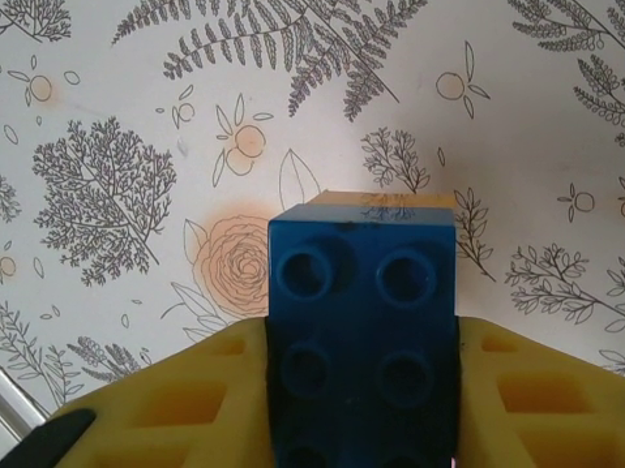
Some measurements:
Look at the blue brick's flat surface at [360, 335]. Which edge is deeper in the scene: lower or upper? the lower edge
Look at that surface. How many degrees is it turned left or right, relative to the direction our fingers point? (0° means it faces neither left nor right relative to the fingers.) 5 degrees left
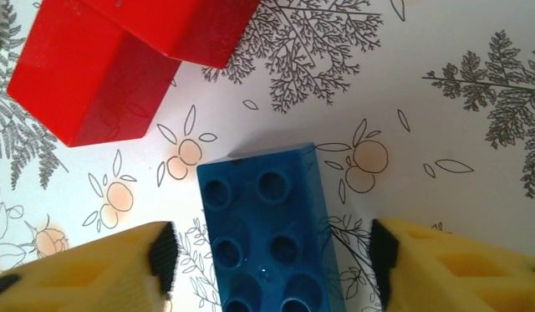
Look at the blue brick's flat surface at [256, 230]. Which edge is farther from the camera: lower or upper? the lower edge
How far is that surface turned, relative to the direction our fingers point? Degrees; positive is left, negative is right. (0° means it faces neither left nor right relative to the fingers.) 20
